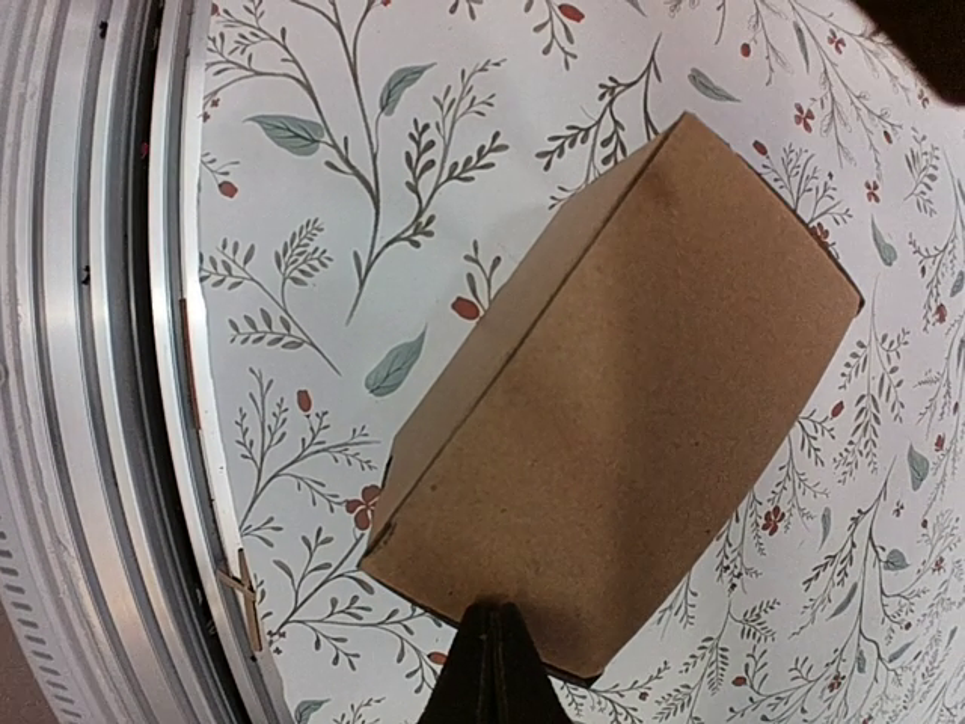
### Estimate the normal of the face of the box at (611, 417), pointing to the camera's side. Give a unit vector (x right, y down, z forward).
x=0.07, y=0.11, z=-0.99

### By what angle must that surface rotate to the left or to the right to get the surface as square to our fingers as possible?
turn it left by 5°

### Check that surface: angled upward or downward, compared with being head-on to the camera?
down

